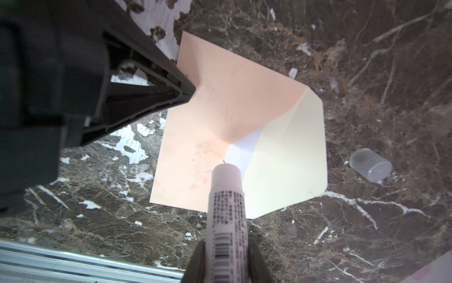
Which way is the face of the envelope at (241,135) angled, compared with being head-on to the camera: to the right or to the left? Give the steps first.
Normal (right, down, forward): (0.10, 0.45, -0.89)
Result: To the right

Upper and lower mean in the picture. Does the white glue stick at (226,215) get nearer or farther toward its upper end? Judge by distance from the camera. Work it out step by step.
Ends: upper (225,163); lower (227,282)
Axis, lower to upper (right, down, forward): (-0.02, -0.68, 0.73)
Result: Farther

